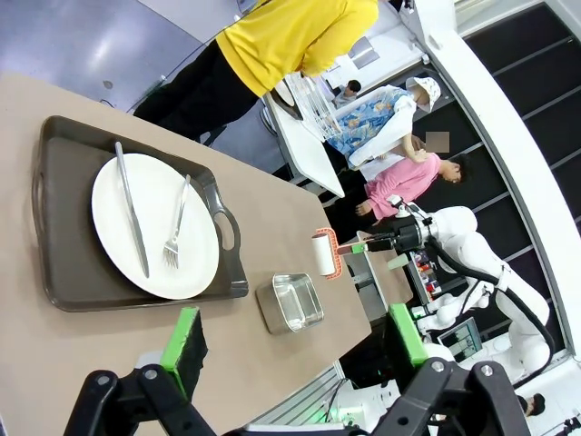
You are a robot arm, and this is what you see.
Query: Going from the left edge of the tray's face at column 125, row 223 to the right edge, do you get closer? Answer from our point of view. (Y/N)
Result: N
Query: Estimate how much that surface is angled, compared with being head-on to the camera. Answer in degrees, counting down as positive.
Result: -29
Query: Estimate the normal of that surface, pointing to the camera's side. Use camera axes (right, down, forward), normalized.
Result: x=0.78, y=-0.44, z=-0.44
